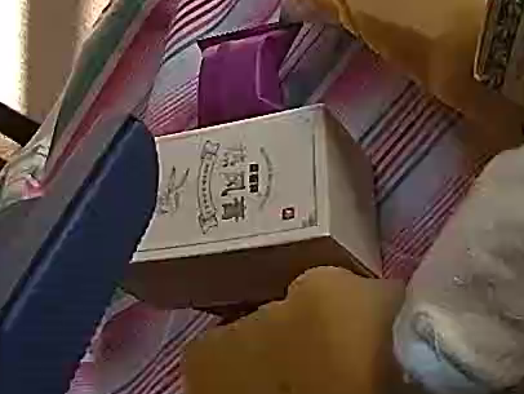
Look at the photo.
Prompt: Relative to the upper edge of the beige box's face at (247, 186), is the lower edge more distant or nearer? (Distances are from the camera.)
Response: nearer

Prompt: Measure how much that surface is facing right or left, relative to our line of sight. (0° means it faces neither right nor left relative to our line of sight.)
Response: 29° left

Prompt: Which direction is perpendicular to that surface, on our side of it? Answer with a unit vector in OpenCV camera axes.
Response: x=-0.43, y=-0.38, z=-0.82

